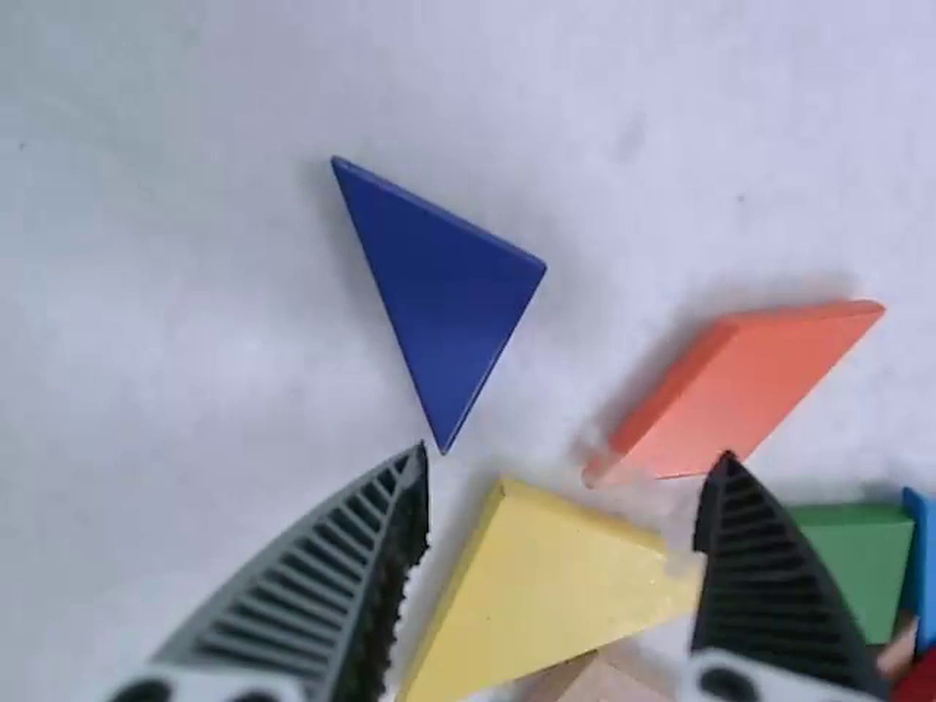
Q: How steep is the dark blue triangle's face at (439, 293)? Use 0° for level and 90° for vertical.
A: 1°.
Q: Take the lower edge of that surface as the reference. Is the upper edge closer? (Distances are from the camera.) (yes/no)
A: Yes.
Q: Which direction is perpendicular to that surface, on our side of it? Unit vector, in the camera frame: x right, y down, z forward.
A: x=0.03, y=0.27, z=-0.96
